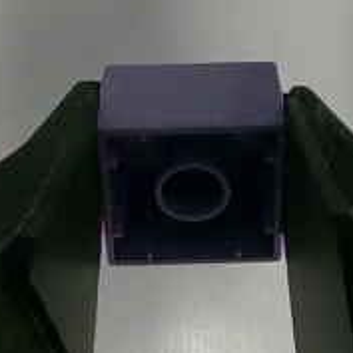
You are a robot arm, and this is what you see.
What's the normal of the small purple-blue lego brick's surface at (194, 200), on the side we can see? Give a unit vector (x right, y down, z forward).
[-0.01, 0.60, -0.80]
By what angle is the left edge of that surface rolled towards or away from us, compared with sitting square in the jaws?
1 degree towards us
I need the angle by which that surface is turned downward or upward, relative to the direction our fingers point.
25 degrees upward
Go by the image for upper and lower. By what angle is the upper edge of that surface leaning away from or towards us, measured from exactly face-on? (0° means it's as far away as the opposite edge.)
39 degrees towards us
